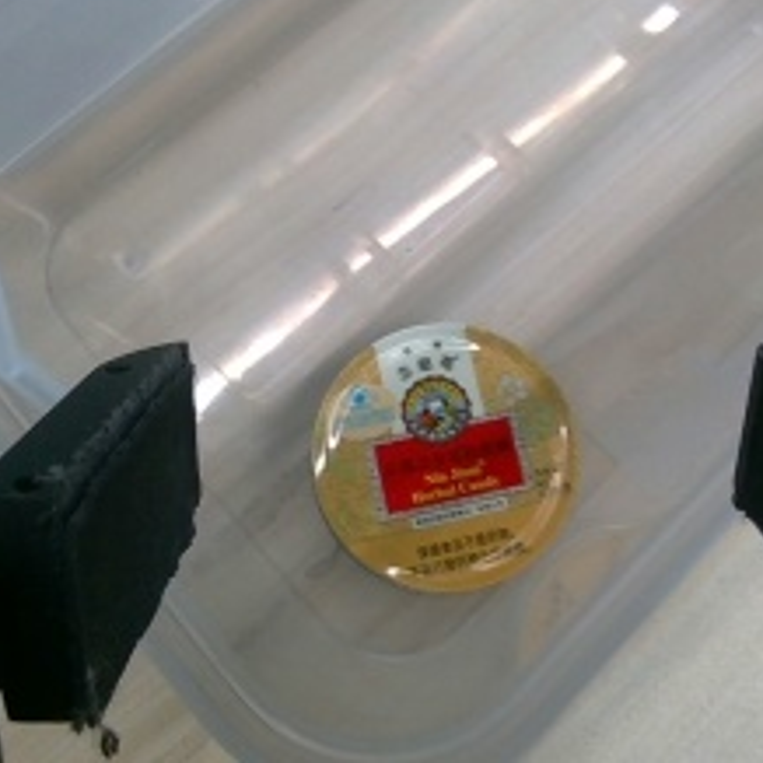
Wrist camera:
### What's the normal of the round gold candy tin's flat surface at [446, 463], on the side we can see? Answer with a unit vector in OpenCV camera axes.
[-0.02, -0.16, -0.99]

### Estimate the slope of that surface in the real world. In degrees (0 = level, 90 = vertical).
2 deg

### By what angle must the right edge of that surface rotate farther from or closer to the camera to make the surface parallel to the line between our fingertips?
turn it 1 deg closer to the camera

